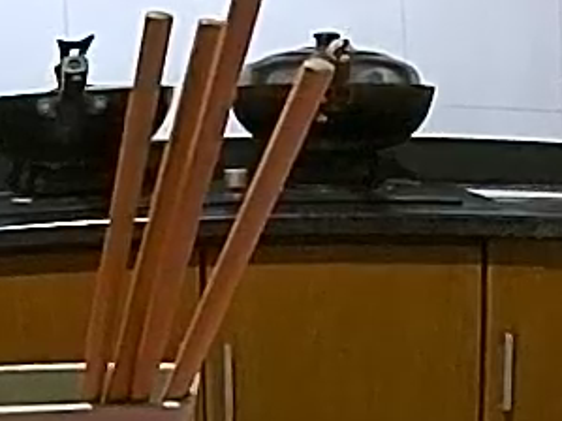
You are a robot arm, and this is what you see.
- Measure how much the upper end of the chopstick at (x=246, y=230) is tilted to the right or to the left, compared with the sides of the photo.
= 24 degrees right
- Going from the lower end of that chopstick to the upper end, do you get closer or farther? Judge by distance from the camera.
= Closer
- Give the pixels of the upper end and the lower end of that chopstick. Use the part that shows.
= (x=322, y=59) and (x=172, y=402)
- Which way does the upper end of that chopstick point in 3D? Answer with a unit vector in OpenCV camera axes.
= x=0.38, y=-0.85, z=-0.37
